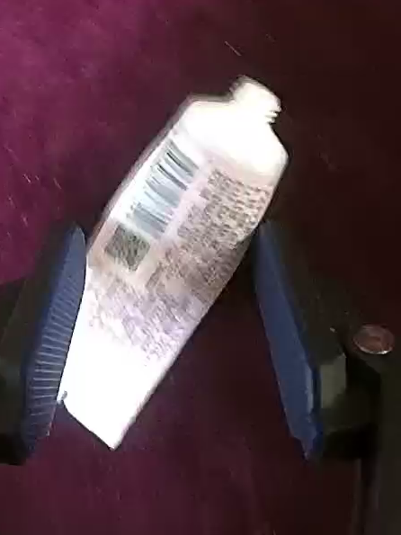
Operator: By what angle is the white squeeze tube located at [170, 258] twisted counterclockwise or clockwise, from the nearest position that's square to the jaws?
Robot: Clockwise by 26°
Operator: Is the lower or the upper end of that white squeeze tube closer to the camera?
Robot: Upper
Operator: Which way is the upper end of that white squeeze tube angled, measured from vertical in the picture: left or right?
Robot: Right
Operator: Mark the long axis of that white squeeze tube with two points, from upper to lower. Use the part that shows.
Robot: [262, 85] and [72, 426]
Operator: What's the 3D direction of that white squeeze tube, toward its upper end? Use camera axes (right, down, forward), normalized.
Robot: x=0.45, y=-0.80, z=-0.40
